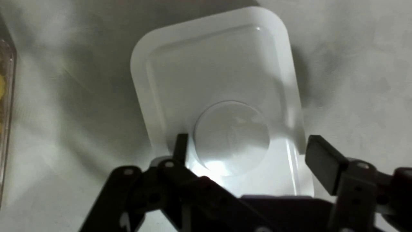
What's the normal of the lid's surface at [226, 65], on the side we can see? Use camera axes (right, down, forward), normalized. [-0.03, 0.27, -0.96]
